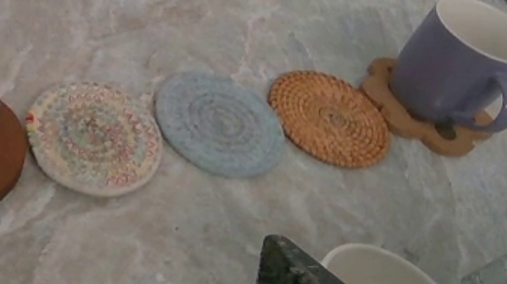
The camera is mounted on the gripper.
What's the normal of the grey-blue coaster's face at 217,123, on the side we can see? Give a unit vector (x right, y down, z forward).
(0.38, -0.61, -0.69)
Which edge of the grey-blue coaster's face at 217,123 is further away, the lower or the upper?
upper
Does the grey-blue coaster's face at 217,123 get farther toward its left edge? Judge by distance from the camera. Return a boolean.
false
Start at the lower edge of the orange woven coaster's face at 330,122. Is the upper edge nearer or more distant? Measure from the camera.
more distant
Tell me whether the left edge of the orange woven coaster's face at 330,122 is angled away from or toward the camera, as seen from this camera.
toward
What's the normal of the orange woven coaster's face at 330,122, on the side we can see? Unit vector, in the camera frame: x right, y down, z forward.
(0.38, -0.61, -0.69)
